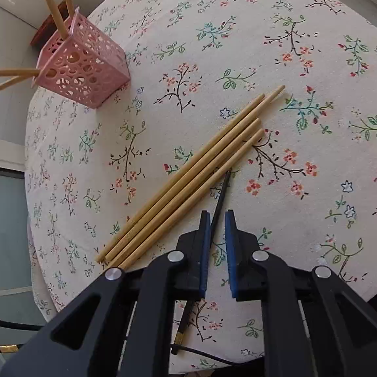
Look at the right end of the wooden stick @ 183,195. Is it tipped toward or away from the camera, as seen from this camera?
Toward the camera
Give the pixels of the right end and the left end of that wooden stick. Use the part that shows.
260,120 and 107,269
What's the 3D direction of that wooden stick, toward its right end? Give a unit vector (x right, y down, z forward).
x=0.69, y=-0.67, z=-0.27
